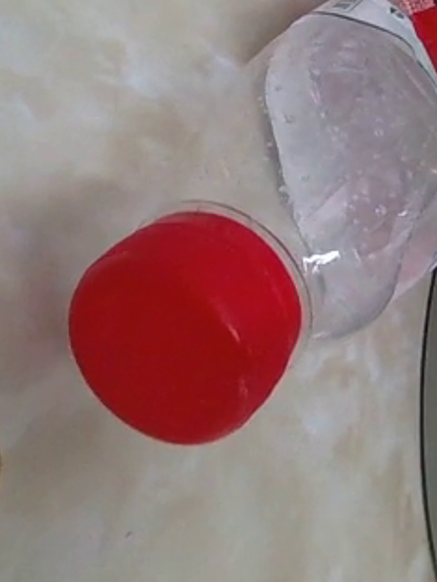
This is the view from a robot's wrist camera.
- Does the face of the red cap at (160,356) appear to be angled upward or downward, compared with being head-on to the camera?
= down
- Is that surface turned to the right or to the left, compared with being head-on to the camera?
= left
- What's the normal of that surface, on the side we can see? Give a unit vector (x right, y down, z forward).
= (-0.36, 0.44, -0.83)
